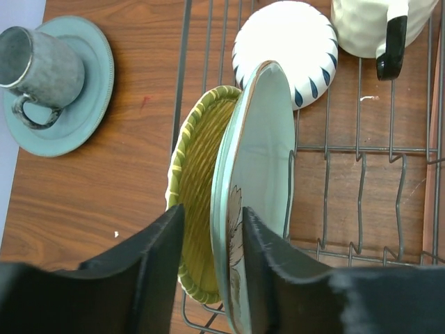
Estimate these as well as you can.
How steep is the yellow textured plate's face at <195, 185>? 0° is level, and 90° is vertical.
82 degrees

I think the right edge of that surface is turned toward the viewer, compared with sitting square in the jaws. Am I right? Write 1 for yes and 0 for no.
0

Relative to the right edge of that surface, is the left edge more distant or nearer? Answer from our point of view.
Nearer

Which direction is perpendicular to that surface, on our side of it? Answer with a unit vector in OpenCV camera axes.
x=0.89, y=0.04, z=-0.45

